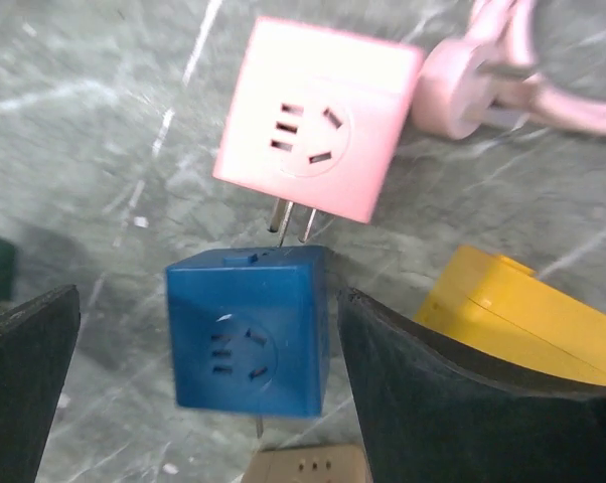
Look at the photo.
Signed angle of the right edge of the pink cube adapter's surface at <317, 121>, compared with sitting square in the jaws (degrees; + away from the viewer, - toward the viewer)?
-17
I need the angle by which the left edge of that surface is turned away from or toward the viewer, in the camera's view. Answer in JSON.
{"direction": "away", "degrees": 5}
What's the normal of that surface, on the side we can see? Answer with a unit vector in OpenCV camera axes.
x=-0.12, y=0.10, z=-0.99
